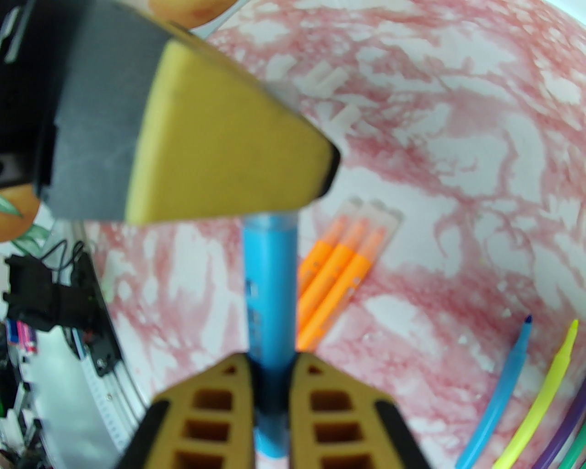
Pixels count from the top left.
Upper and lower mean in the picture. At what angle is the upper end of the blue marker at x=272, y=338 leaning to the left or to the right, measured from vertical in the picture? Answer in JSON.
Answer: {"direction": "none", "degrees": 0}
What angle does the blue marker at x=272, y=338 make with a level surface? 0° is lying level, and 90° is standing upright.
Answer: 22 deg
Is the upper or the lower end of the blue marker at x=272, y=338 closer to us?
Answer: Upper
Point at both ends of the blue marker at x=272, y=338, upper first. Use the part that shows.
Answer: x=273, y=212 and x=271, y=458
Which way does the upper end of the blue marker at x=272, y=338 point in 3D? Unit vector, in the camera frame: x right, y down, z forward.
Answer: x=0.01, y=-0.99, z=-0.13
